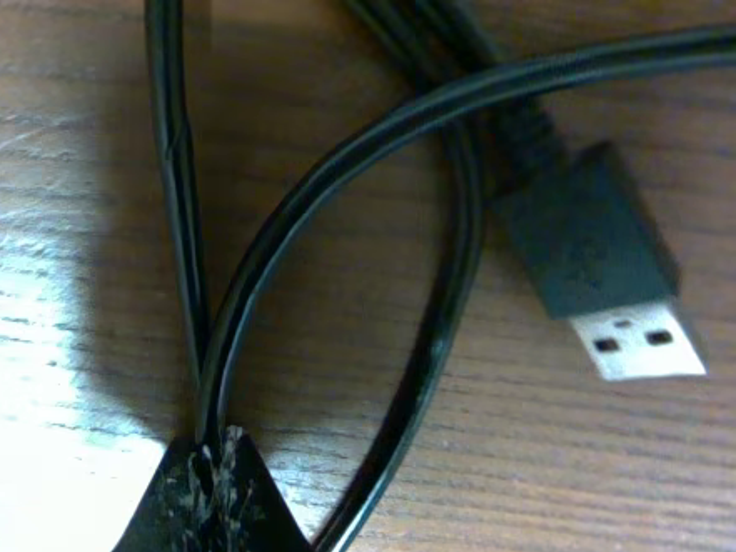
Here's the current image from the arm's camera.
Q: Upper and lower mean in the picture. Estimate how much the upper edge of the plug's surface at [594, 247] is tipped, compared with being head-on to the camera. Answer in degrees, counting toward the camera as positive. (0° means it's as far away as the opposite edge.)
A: 17
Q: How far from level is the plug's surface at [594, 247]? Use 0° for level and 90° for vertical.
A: 31 degrees.
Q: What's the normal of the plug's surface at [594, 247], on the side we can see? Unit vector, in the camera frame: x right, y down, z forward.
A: (-0.30, 0.33, -0.90)
